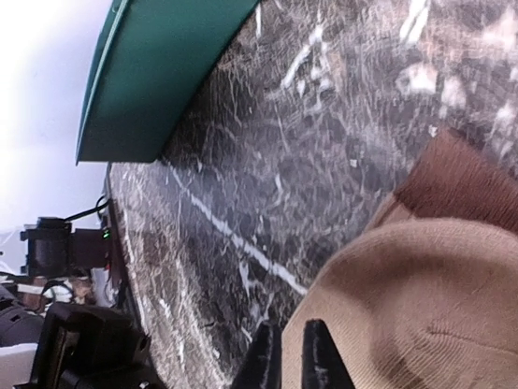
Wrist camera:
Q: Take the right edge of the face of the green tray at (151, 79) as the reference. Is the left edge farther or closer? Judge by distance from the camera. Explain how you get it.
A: Normal (right, down, forward): (0.32, 0.87, -0.39)
Result: Closer.
